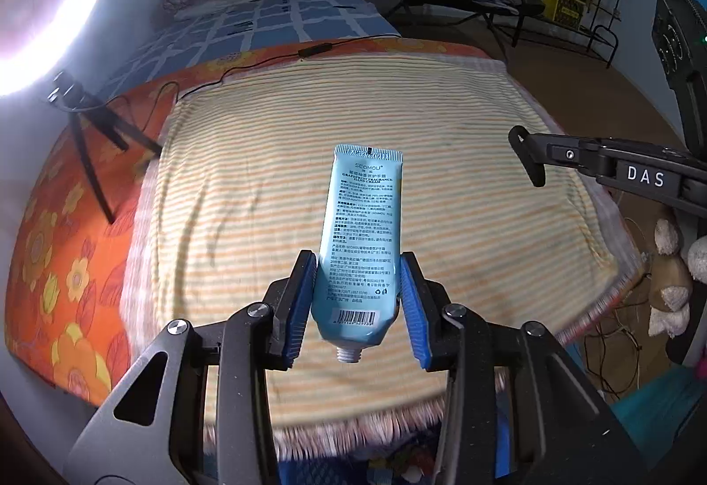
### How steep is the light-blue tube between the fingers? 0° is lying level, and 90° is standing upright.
6 degrees

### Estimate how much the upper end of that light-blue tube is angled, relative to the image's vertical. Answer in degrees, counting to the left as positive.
-5

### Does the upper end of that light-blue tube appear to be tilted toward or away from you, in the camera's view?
away from me

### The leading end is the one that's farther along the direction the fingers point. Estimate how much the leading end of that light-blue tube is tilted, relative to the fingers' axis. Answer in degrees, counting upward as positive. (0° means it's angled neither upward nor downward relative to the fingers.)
45

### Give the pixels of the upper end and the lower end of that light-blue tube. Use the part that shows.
(368, 146) and (351, 363)

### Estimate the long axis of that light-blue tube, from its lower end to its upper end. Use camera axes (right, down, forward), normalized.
[0.08, -0.94, 0.32]

